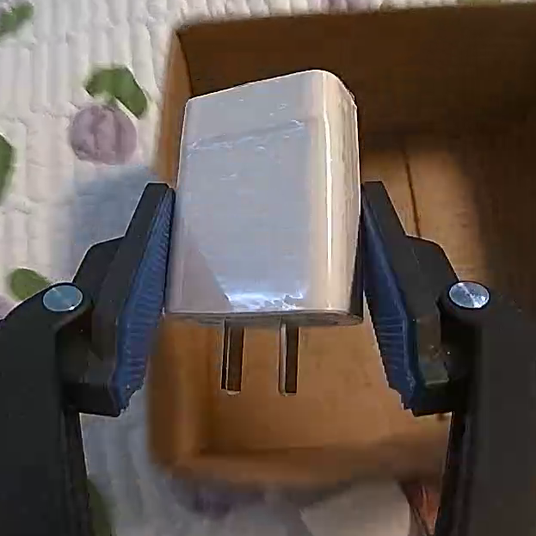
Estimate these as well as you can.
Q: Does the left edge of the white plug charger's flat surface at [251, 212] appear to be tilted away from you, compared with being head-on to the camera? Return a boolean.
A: true
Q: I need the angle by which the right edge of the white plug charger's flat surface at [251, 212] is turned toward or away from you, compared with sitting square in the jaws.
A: toward by 23°
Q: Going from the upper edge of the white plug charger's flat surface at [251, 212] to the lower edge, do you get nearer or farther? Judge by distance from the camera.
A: nearer
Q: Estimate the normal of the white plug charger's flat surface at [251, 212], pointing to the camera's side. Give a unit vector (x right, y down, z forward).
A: (-0.36, -0.22, -0.91)
